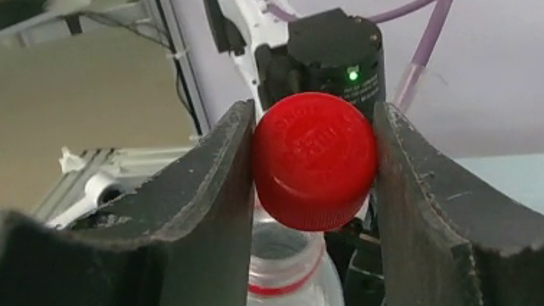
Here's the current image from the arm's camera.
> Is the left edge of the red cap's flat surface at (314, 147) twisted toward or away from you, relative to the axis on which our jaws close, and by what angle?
Toward by 4°.
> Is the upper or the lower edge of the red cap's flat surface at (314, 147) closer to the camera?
Lower.
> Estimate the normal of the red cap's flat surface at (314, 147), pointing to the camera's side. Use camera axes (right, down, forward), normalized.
x=-0.01, y=-0.33, z=-0.94
